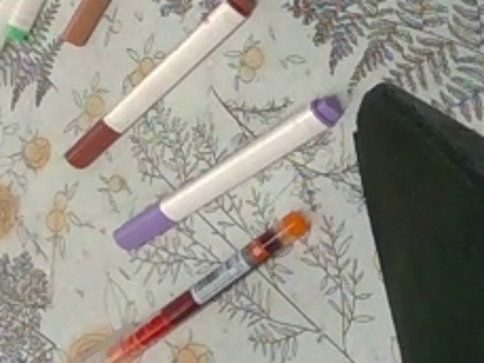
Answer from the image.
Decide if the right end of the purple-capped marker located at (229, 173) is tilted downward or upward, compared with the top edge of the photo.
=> Up
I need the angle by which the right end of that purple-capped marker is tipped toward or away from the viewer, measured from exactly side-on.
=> 27° toward
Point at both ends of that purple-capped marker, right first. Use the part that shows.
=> (341, 102) and (118, 245)
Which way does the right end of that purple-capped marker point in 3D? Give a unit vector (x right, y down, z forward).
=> (0.76, -0.48, -0.44)
